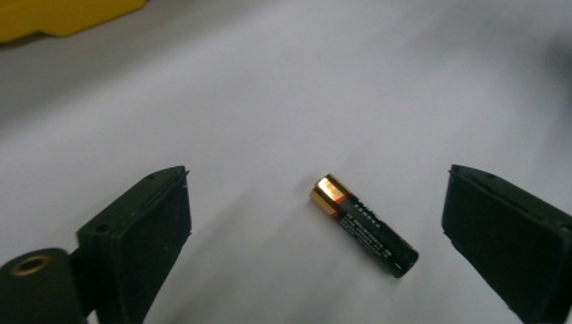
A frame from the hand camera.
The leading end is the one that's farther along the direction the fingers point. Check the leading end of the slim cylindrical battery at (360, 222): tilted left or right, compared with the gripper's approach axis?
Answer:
Left.
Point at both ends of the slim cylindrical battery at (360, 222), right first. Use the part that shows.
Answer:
(409, 268) and (317, 181)
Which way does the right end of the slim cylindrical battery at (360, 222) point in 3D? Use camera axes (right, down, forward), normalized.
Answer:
x=0.69, y=0.66, z=-0.31
